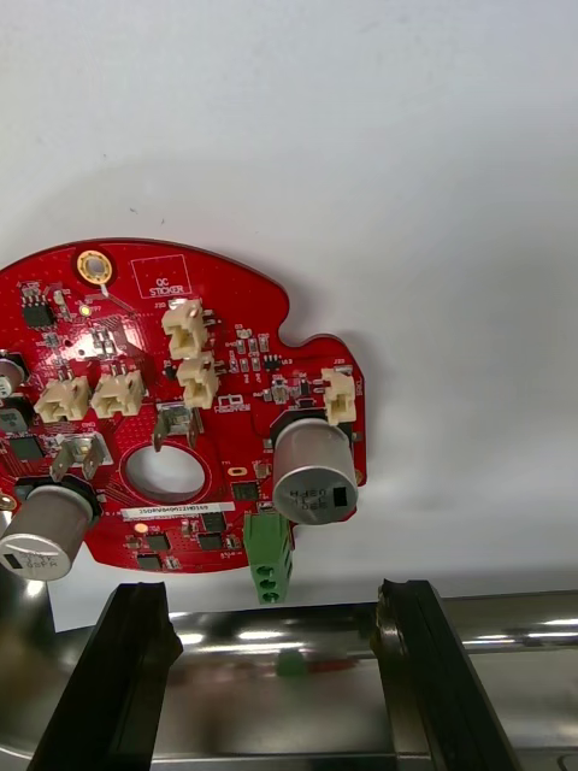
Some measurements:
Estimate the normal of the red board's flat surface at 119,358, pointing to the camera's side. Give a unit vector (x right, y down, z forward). (0.01, 0.56, -0.83)
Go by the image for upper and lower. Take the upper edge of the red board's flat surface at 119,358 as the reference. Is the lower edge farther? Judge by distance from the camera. yes
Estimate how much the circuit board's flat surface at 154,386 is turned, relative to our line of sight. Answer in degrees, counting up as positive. -35
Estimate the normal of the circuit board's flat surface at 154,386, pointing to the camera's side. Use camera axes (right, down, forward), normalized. (0.01, 0.56, -0.83)
